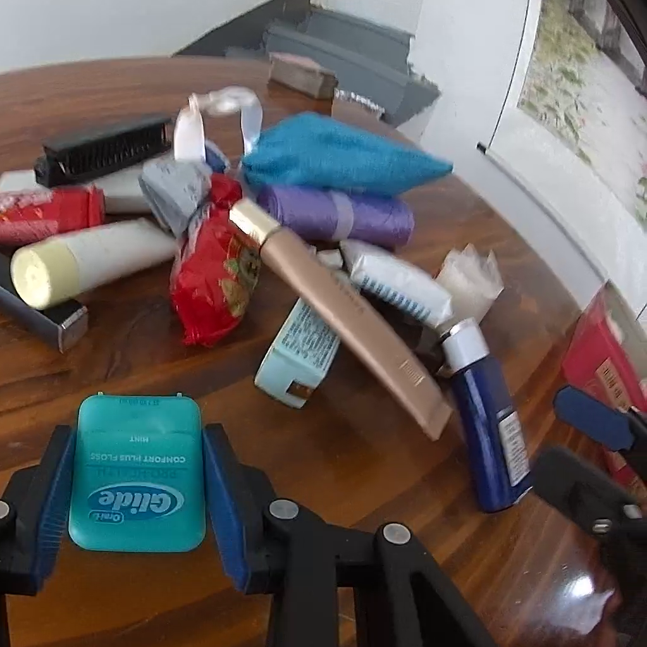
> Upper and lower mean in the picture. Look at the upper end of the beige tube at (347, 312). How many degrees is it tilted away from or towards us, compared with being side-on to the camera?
12° away from us
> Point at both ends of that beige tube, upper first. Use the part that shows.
(231, 208) and (448, 428)
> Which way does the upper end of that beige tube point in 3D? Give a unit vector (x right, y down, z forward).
(-0.70, -0.69, 0.21)
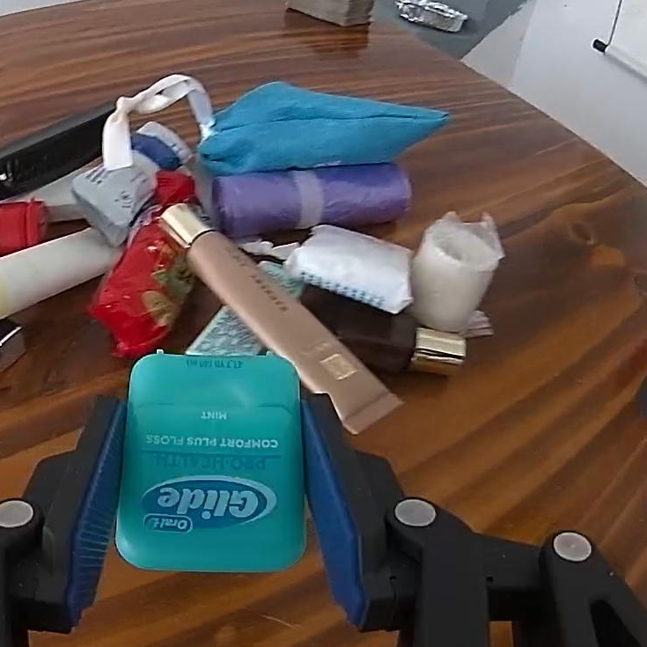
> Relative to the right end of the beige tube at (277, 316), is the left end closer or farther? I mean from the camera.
Farther
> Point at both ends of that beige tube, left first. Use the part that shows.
(169, 210) and (383, 423)
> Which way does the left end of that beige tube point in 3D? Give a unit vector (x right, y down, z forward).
(-0.68, -0.65, 0.35)
